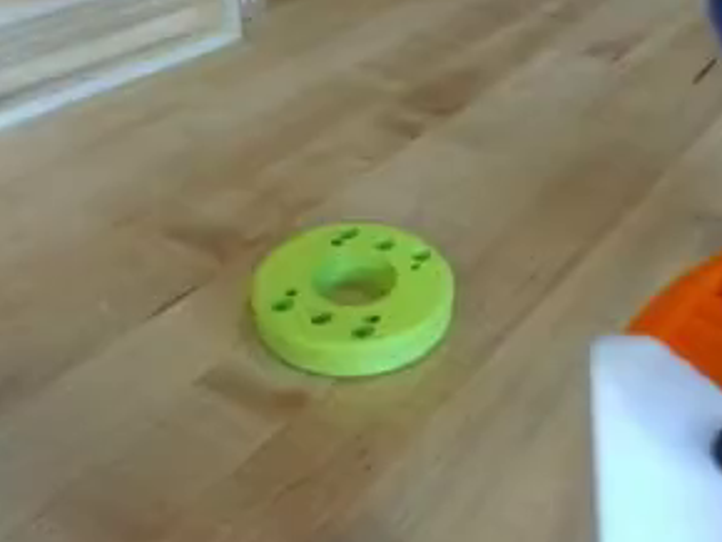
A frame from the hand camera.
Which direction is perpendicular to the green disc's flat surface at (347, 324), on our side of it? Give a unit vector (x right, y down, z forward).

(-0.07, -0.76, -0.65)

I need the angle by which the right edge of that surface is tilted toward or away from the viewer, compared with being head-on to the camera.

7 deg toward

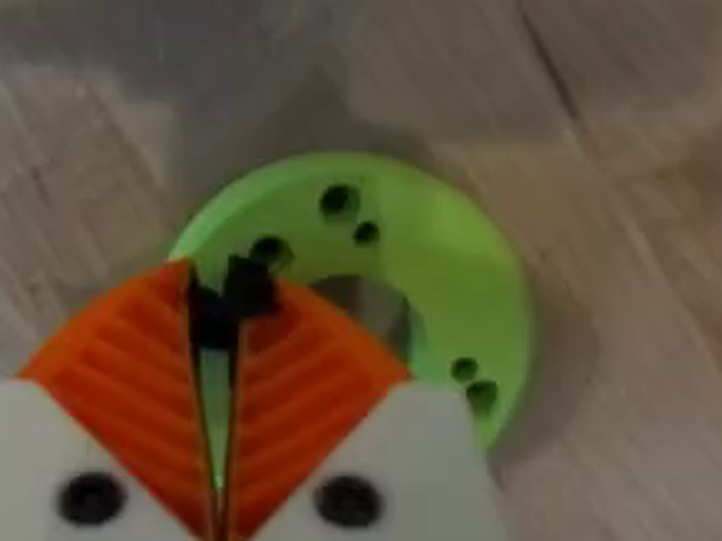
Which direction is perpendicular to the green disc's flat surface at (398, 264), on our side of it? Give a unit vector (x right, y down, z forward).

(0.19, 0.22, -0.96)

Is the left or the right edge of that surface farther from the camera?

right

